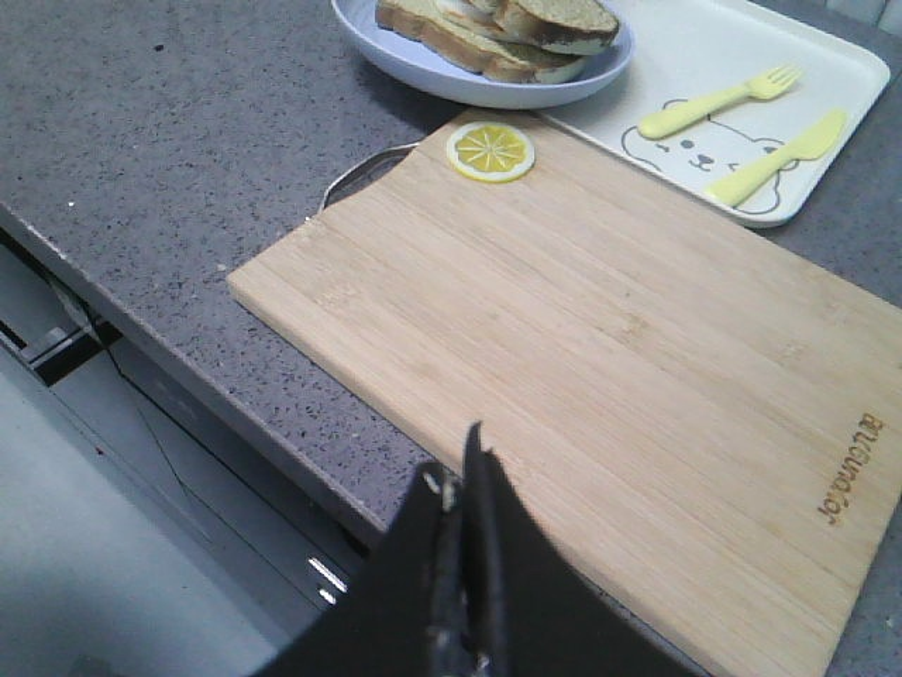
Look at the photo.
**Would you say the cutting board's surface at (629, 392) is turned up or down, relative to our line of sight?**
up

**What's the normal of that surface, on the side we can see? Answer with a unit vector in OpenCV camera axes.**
[0.07, -0.59, -0.80]

